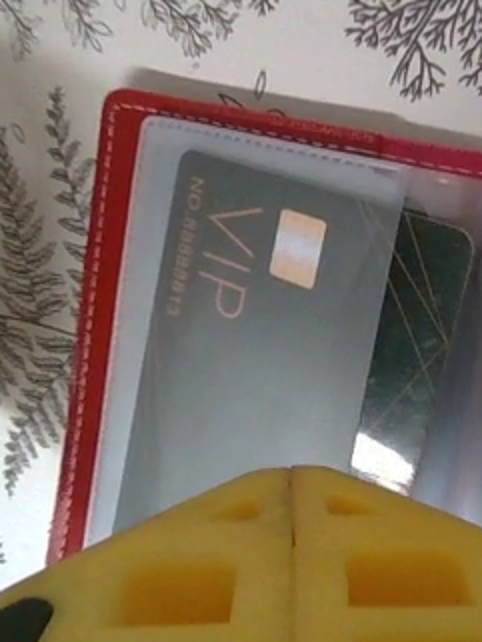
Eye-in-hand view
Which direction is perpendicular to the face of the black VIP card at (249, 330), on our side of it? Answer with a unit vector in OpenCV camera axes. x=-0.61, y=0.15, z=-0.78
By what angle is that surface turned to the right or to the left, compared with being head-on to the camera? to the left by 38°
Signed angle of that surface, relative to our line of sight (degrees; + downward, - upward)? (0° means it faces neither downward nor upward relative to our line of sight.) 11
